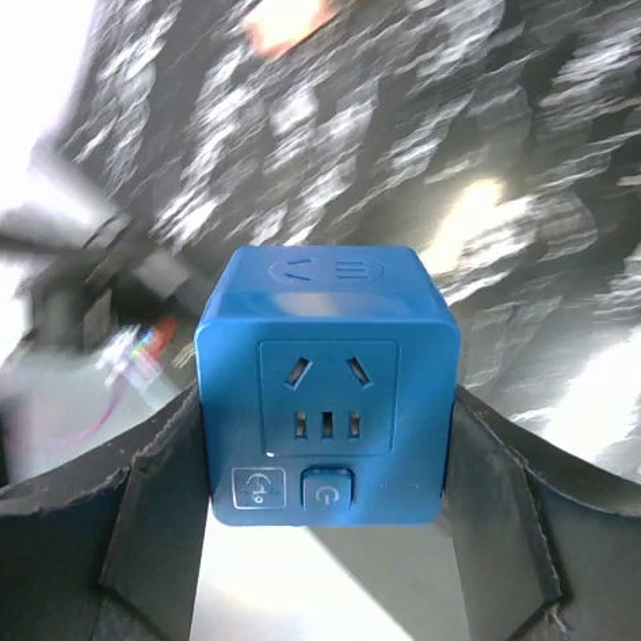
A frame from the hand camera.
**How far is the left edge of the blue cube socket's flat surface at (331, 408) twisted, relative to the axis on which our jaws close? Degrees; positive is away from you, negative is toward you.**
-1

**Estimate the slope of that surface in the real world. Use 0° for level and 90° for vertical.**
34 degrees

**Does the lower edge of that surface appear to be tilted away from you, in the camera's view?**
Yes

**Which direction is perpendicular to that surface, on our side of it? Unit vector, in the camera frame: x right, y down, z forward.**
(-0.01, 0.31, -0.95)

